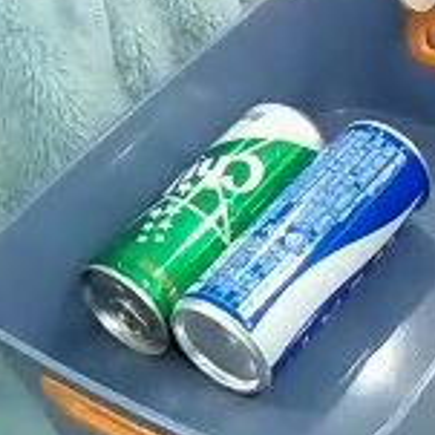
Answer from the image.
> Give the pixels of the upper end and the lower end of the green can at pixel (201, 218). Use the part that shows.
(302, 112) and (101, 325)
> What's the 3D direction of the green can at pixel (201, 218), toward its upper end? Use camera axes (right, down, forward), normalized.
[0.59, -0.64, 0.49]
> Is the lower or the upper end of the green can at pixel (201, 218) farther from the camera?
Upper
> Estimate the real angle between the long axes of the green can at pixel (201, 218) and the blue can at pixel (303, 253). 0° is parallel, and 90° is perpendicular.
2°
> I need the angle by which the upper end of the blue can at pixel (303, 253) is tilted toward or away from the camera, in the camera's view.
Away by 31°
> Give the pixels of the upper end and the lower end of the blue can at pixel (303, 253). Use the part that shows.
(408, 140) and (198, 368)
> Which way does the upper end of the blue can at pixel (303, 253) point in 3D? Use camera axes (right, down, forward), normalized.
[0.62, -0.63, 0.47]
